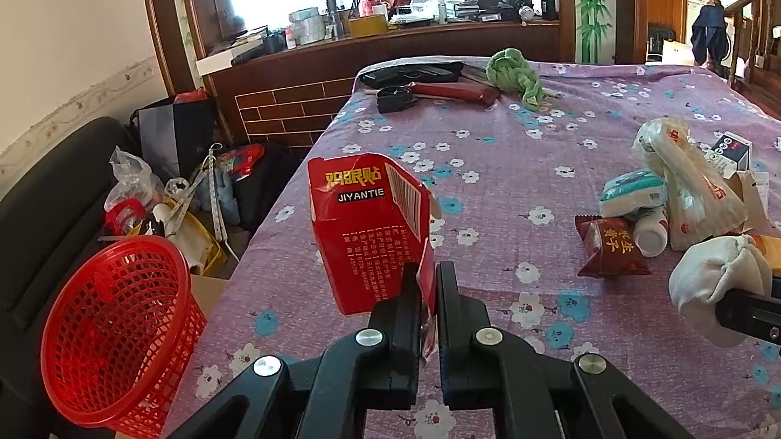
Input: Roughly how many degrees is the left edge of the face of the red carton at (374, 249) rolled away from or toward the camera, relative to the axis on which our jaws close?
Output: 1° toward.
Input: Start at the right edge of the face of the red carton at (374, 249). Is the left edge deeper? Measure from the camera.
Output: Yep.
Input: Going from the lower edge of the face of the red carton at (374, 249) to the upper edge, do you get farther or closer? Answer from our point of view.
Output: Closer.
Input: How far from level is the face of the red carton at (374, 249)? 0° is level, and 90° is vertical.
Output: 69°.
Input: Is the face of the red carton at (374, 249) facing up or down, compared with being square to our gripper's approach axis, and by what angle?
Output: 2° up.
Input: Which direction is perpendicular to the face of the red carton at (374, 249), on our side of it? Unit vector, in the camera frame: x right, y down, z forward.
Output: [-0.09, 0.32, -0.94]
